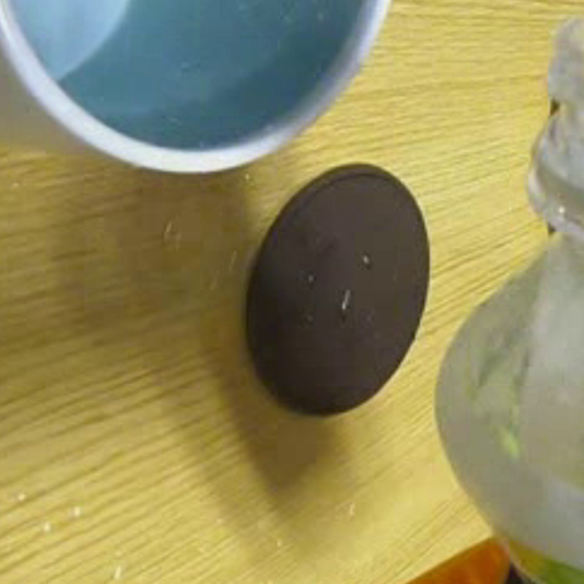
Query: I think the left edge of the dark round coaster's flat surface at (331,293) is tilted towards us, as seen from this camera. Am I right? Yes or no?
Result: Yes.
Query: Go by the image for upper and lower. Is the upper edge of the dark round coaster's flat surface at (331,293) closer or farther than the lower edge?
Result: Closer.
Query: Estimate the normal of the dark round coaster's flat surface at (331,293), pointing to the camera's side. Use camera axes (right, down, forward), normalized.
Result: (0.67, 0.18, -0.72)
